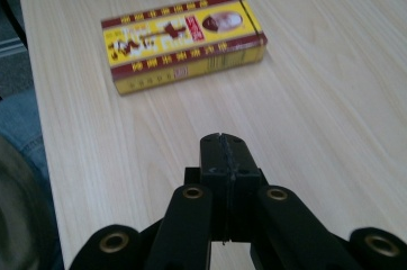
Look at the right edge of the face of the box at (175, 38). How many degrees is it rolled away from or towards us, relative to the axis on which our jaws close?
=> 1 degree towards.
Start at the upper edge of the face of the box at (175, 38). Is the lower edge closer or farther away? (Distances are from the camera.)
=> Closer.
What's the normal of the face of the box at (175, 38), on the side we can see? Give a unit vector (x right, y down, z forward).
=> (0.02, -0.35, -0.94)
